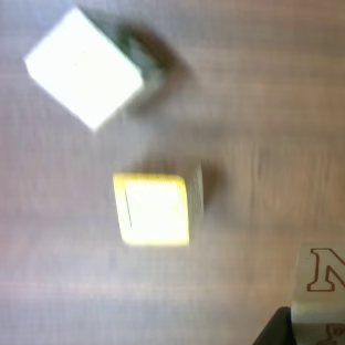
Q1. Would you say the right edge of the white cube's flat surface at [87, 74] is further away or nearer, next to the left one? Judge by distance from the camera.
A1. nearer

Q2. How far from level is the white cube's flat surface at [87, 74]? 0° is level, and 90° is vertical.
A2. 2 deg

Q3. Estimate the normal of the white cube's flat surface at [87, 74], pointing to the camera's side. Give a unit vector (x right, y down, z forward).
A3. [-0.27, 0.33, -0.90]

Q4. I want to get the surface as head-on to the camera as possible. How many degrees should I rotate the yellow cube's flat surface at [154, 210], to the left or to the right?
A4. turn it right by 21 deg

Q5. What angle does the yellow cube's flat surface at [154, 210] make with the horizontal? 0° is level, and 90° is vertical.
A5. 1 deg

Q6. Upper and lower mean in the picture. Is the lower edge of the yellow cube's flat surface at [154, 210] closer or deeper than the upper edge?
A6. deeper

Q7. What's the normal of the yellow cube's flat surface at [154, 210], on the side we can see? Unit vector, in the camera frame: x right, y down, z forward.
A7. [-0.29, 0.33, -0.90]

